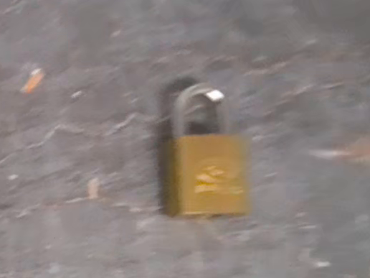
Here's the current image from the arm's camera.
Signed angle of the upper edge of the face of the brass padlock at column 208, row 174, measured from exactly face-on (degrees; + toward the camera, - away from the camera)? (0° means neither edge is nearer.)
-12

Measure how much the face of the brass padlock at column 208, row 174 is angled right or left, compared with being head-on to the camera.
right by 37 deg

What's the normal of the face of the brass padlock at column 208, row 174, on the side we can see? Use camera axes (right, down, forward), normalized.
x=0.57, y=-0.23, z=-0.79

